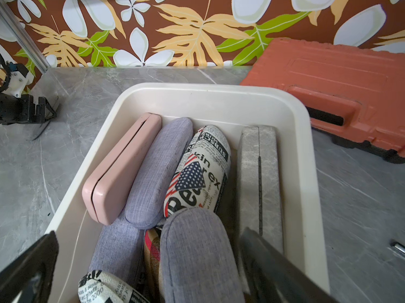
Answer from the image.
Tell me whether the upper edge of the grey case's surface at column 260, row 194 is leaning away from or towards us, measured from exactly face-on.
Away from us
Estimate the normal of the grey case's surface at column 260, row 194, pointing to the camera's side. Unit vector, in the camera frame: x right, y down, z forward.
x=-0.05, y=-0.50, z=-0.86
